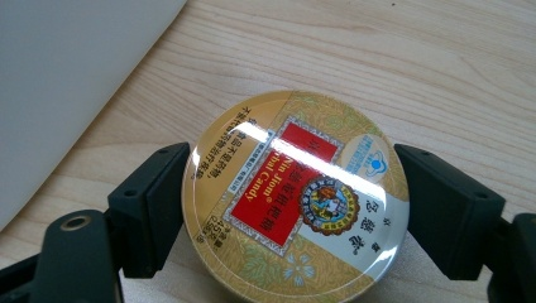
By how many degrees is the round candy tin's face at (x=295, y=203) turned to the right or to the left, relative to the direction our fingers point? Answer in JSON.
{"direction": "right", "degrees": 1}
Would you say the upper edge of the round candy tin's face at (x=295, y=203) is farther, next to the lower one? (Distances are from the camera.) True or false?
true
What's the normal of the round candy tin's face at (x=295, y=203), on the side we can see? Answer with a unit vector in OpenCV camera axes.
(0.03, -0.39, -0.92)
